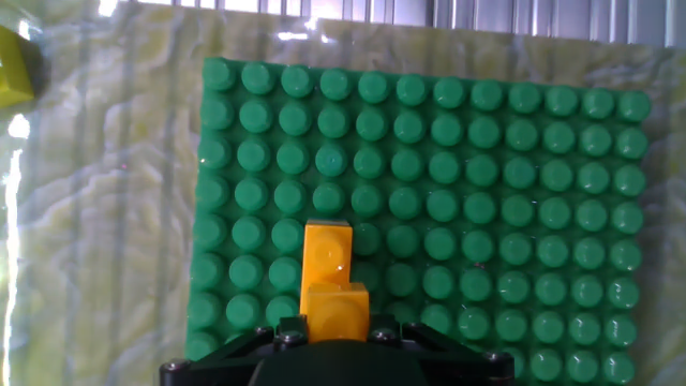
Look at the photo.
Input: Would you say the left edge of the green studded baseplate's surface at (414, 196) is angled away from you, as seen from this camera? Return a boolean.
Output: false
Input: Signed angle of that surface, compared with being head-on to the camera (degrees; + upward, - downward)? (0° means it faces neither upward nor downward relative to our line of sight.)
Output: 1
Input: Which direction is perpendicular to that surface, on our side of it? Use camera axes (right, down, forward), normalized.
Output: (0.07, -0.02, -1.00)
